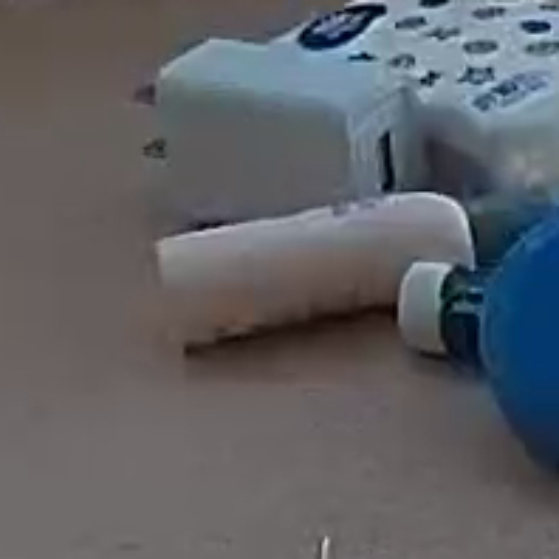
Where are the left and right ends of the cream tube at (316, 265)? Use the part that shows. (162, 307) and (471, 227)
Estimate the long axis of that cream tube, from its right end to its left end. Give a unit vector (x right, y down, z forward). x=-0.96, y=0.26, z=-0.02
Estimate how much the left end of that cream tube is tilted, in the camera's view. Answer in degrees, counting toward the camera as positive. 2
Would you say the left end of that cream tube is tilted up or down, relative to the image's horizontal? Down.
